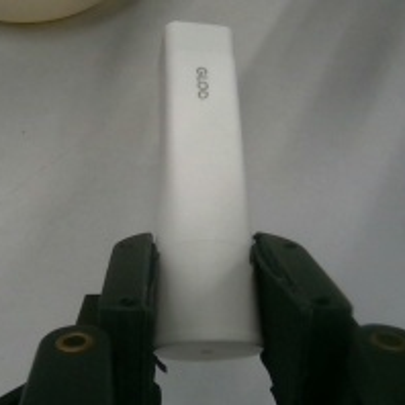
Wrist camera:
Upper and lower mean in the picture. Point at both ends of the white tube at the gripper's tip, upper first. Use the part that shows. 198,21 and 206,359
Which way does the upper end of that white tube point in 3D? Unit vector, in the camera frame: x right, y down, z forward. (-0.03, -0.93, 0.36)
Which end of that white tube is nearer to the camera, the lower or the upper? Lower
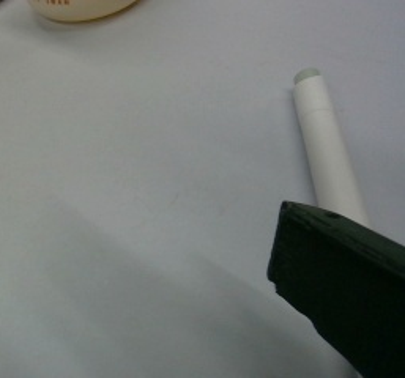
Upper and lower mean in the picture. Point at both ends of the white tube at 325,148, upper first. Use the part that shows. 302,70 and 349,228
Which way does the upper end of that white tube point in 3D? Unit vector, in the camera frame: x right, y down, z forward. (-0.04, -0.84, 0.54)
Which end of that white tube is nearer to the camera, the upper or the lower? Lower
